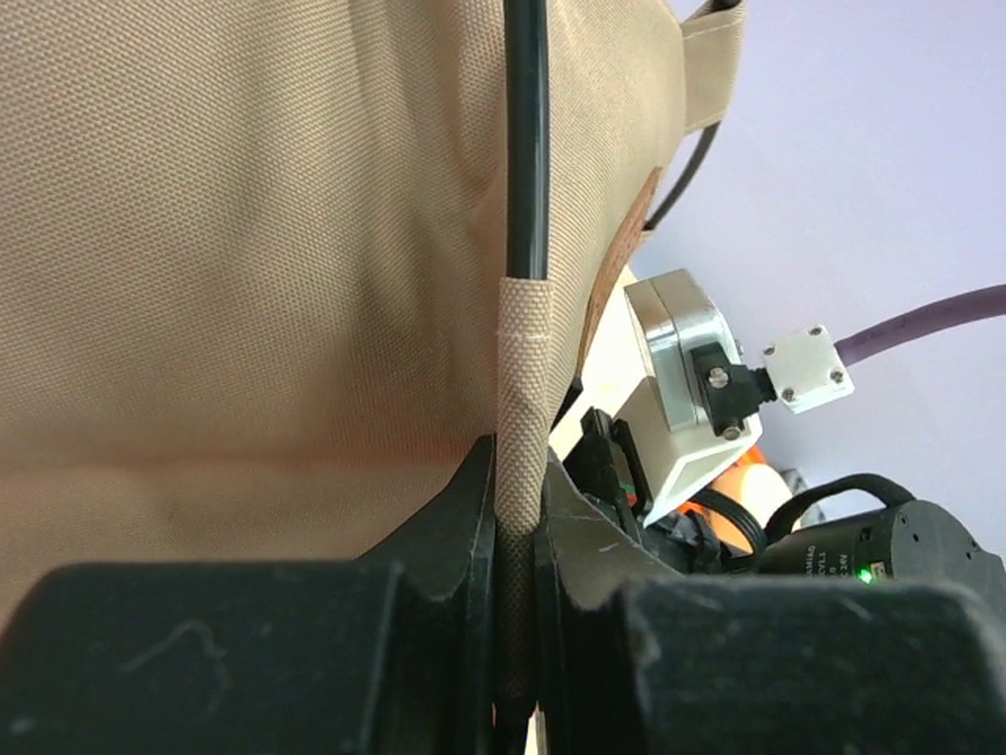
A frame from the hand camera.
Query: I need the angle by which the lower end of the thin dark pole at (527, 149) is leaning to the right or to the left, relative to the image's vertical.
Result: 0°
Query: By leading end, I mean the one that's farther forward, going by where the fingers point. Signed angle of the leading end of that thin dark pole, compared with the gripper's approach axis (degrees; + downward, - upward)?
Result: -47
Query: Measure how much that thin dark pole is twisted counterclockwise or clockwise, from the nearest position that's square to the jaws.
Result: 0°
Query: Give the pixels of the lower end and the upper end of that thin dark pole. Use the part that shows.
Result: (528, 279) and (526, 0)
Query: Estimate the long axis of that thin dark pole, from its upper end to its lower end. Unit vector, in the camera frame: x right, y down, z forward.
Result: (0.01, 0.99, 0.11)
